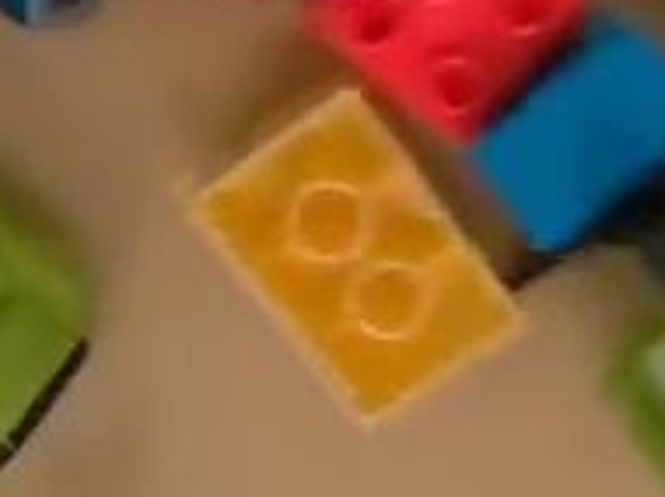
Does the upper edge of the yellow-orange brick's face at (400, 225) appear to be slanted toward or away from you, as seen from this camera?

toward me

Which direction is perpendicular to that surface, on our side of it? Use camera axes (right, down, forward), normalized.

(-0.09, 0.33, -0.94)

